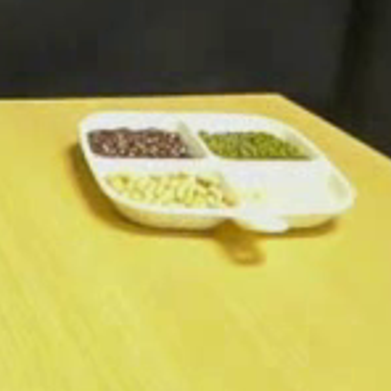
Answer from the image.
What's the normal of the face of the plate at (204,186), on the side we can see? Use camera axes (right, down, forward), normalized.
x=0.16, y=-0.89, z=-0.44

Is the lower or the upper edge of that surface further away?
upper

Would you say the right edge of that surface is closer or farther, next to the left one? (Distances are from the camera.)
farther

